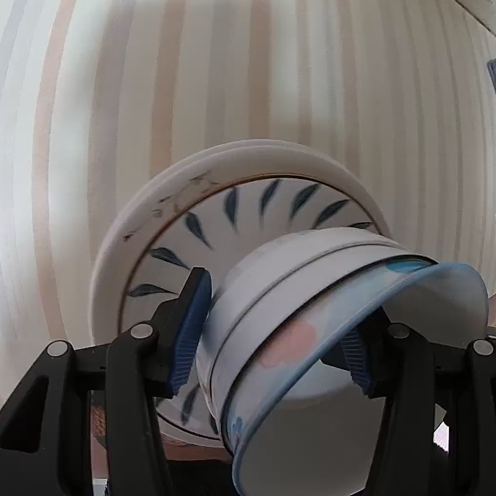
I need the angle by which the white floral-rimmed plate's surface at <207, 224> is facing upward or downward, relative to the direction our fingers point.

8 degrees up

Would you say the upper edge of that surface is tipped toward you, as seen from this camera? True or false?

true

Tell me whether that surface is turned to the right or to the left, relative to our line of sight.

right

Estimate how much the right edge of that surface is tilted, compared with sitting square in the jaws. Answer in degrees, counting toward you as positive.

-26

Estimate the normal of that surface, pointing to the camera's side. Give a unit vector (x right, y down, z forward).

(0.38, 0.27, -0.89)

